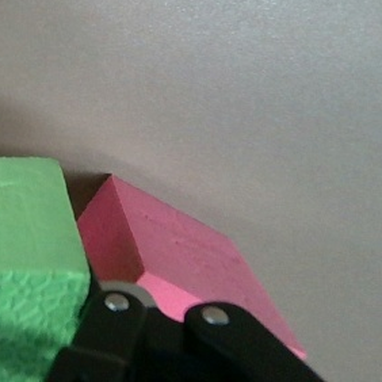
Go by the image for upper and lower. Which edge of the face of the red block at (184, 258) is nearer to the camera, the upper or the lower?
lower
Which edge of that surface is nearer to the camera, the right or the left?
left
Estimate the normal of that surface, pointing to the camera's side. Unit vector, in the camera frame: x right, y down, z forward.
x=0.58, y=-0.77, z=-0.28
